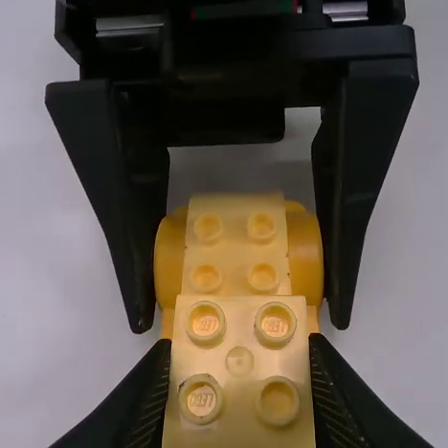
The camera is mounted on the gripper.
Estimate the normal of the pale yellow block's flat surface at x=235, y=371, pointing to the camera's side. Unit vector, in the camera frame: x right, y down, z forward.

(-0.10, -0.53, -0.84)

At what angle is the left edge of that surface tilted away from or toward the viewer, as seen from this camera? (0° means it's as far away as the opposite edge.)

4 degrees away from the viewer

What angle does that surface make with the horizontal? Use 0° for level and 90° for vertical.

3 degrees

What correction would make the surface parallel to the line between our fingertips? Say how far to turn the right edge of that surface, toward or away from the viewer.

turn it 3 degrees away from the viewer

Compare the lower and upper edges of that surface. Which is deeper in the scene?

the upper edge

